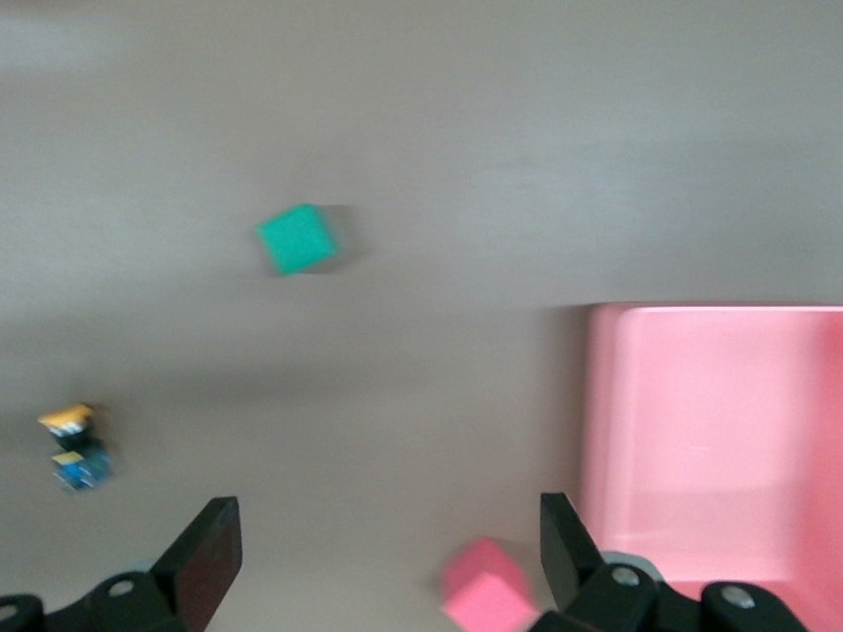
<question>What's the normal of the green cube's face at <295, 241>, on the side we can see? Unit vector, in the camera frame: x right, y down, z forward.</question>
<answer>[-0.03, 0.19, -0.98]</answer>
